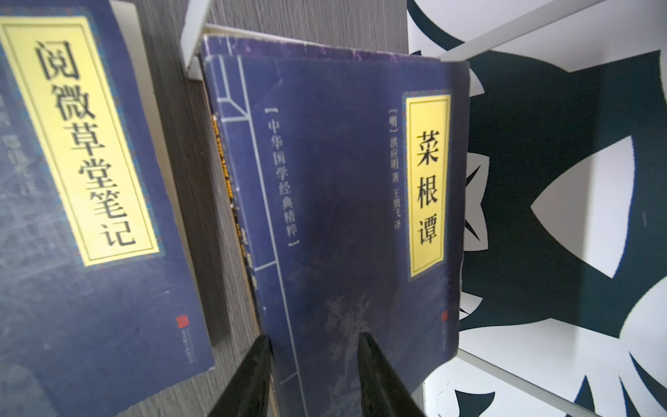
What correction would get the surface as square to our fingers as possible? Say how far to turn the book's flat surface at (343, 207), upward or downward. turn it downward by 18°
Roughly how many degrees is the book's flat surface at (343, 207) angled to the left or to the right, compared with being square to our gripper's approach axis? to the right by 31°
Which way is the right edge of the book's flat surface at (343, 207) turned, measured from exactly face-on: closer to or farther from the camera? farther from the camera
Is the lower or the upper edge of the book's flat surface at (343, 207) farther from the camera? the lower edge
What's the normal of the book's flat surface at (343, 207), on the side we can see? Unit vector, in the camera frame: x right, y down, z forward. (0.55, 0.13, -0.82)
